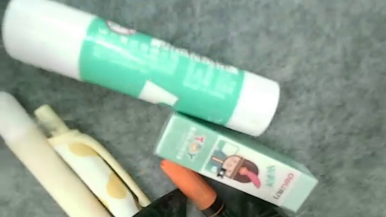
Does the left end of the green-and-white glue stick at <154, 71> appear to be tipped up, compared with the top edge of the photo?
yes
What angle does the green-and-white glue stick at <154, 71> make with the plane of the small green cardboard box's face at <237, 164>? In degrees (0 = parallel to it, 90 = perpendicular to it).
0°
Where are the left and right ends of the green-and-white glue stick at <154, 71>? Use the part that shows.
<3, 19> and <274, 113>
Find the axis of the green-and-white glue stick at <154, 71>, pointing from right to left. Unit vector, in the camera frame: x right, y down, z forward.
x=-0.95, y=-0.31, z=-0.10
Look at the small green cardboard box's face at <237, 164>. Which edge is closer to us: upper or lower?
upper
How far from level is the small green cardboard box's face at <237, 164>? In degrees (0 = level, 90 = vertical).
2°
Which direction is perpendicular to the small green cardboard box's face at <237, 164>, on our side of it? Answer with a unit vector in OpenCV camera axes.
x=0.01, y=0.27, z=-0.96
